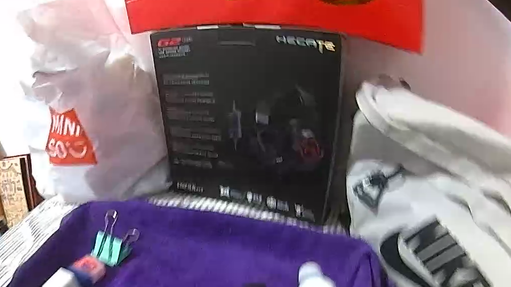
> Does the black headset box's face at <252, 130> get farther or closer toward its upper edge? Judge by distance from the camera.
Closer.
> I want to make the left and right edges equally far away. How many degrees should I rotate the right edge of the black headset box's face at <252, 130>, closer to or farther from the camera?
Turn it 20 deg farther from the camera.
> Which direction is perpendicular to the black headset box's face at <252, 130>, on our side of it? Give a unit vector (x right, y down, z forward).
[-0.33, 0.31, -0.89]
